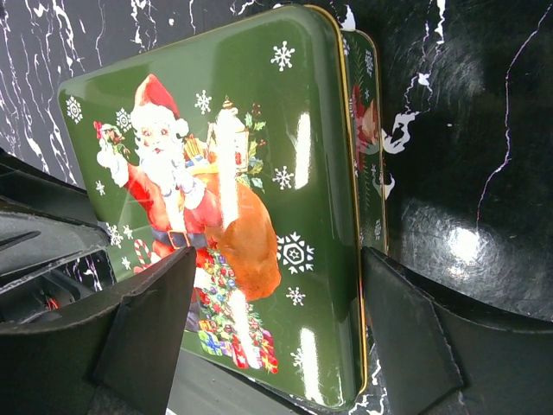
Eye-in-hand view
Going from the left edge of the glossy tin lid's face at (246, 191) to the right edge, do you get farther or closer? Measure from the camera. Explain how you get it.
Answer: Normal (right, down, forward): [-0.53, 0.28, -0.80]
Result: Closer.
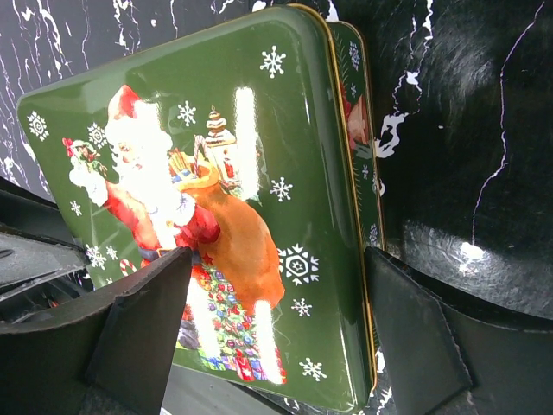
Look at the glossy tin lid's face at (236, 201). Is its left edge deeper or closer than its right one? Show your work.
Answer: Normal (right, down, forward): [-0.43, 0.35, -0.83]
Result: Deeper.
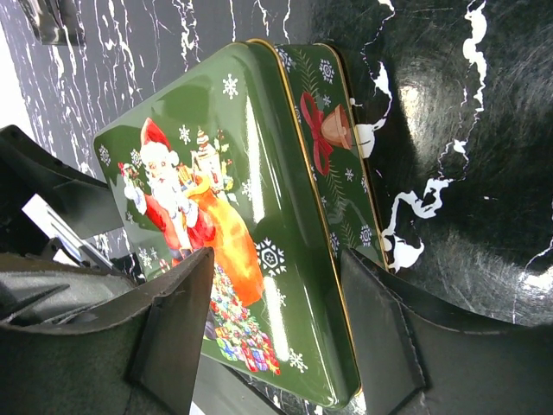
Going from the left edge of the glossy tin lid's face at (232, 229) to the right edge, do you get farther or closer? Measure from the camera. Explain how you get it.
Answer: Normal (right, down, forward): [-0.65, 0.31, -0.69]
Result: Closer.
